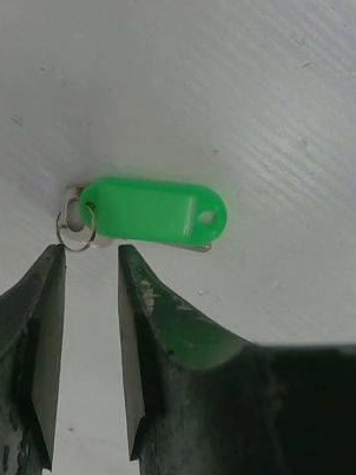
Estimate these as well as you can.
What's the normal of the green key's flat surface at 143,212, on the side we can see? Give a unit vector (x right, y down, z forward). (-0.06, 0.54, -0.84)
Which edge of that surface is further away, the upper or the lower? The lower edge
